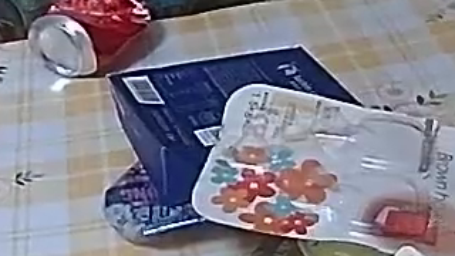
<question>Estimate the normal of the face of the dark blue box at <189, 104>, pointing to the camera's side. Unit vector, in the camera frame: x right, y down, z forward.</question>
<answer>[0.08, -0.84, -0.54]</answer>
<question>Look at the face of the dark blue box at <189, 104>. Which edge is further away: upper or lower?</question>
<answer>Upper</answer>
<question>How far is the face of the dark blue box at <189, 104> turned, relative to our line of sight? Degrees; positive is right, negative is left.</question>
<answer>6</answer>
